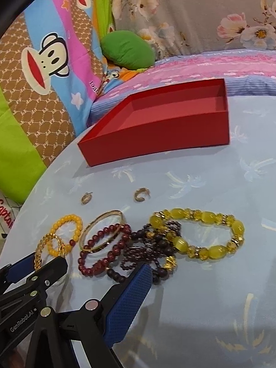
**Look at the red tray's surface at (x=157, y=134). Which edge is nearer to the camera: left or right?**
The right edge

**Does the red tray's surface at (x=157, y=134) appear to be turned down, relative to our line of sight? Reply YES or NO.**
YES

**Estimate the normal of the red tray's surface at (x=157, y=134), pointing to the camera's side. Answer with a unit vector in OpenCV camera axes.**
(-0.25, 0.69, -0.68)

